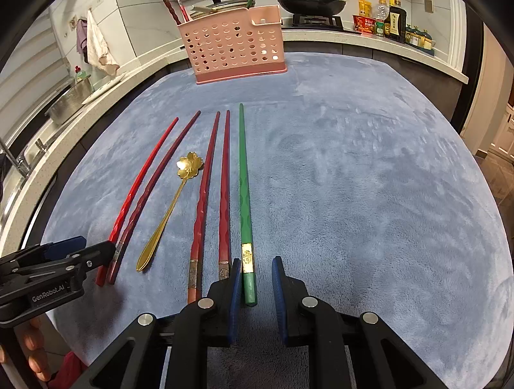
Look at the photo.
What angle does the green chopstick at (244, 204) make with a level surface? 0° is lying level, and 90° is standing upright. 1°.
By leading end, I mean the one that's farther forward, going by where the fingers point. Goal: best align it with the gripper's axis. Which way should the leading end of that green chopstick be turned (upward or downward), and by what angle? Turn it 42° down.
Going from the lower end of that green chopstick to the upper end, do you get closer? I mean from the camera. Nope.
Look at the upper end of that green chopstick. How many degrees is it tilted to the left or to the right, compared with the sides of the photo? 3° left.
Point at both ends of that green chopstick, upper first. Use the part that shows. (241, 103) and (251, 306)
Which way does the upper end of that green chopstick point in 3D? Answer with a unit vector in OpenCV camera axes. [-0.07, -0.77, 0.63]
